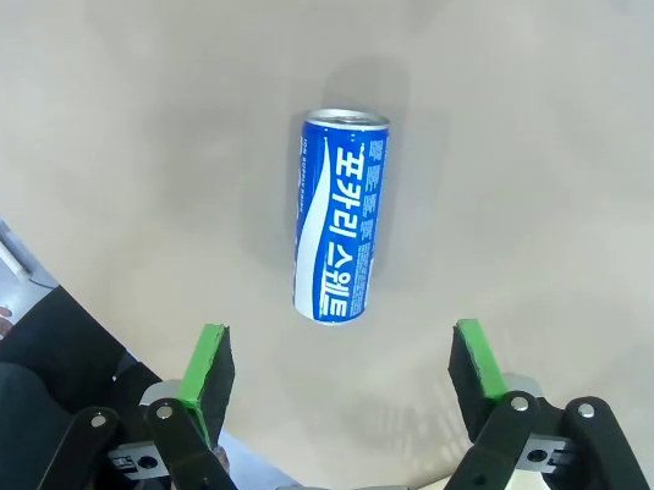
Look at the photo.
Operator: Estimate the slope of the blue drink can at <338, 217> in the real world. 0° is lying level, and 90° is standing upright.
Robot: 2°
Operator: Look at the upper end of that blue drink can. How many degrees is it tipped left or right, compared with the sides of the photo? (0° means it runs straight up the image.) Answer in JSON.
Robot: {"direction": "right", "degrees": 5}
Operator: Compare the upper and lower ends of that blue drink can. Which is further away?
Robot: Lower
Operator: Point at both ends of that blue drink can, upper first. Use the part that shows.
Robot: <347, 110> and <328, 323>
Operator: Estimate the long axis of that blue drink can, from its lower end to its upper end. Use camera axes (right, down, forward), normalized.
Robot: [0.08, -0.91, -0.40]
